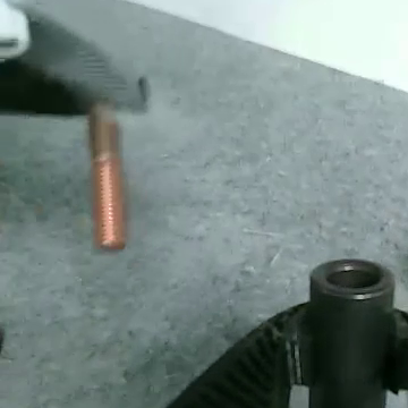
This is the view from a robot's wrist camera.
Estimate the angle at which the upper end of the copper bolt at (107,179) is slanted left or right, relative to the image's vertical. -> 5 degrees left
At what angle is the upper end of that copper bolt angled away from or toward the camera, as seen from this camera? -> 30 degrees away
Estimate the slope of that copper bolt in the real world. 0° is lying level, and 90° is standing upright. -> 24 degrees
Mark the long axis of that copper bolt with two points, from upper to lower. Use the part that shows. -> (100,105) and (113,250)
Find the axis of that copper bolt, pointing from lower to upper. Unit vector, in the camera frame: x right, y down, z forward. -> [-0.13, -0.89, 0.44]
